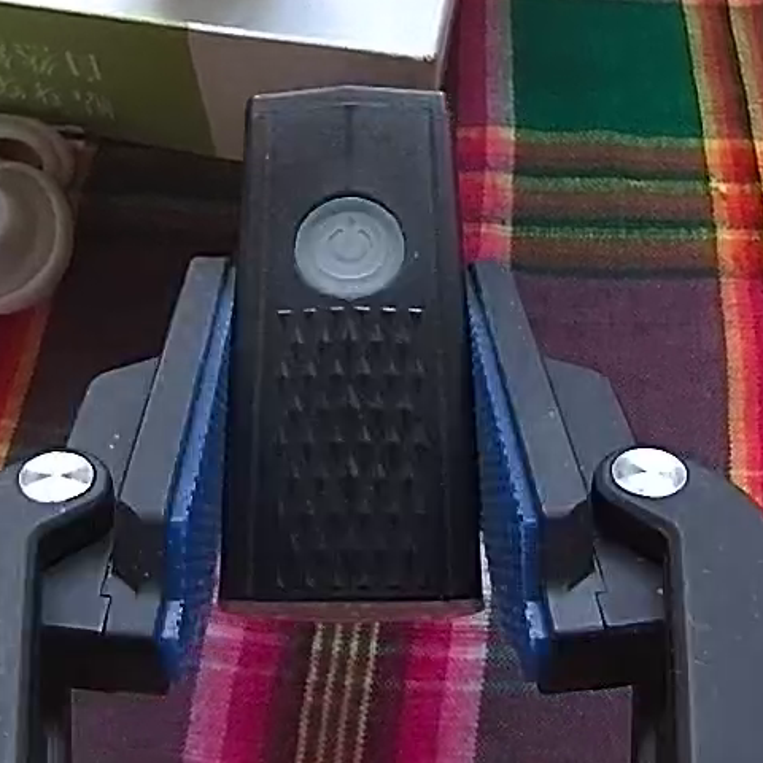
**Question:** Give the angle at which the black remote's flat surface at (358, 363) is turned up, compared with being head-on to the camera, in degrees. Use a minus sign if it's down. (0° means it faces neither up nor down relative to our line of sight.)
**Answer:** 18

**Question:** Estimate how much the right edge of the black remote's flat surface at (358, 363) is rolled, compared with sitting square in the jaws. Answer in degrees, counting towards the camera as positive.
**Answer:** 4

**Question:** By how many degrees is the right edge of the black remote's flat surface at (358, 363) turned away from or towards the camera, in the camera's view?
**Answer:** 3 degrees towards

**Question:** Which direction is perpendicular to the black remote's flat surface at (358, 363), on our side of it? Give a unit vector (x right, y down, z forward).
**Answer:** [-0.02, -0.30, -0.95]

